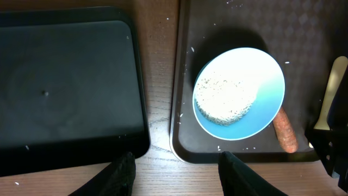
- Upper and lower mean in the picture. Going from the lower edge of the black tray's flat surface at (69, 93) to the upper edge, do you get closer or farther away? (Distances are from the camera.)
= Closer
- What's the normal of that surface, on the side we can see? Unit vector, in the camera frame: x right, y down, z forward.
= (0.12, 0.31, -0.94)
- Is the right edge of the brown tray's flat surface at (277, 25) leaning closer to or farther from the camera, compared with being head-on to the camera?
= Farther from the camera
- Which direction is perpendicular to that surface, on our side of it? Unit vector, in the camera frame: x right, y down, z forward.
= (0.12, 0.32, -0.94)
